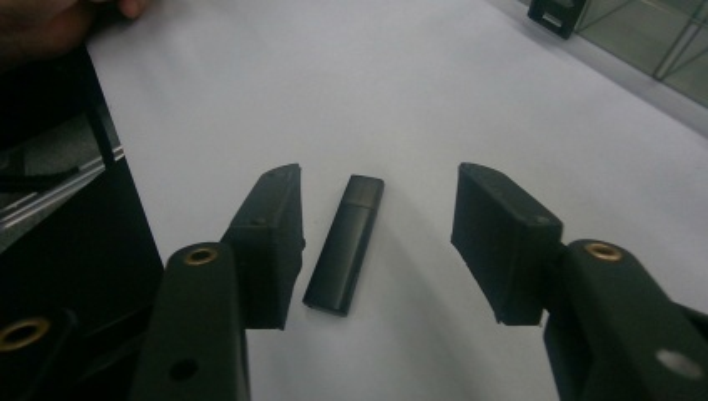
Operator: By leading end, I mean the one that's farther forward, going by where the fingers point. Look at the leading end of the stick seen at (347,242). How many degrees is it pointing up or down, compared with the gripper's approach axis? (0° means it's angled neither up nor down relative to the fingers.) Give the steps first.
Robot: Ends: upper (369,175); lower (324,311)
Axis, lower to upper (right, down, forward): [0.29, -0.85, 0.45]
Fingers: [-0.01, -0.31, 0.95]
Result: 44° up
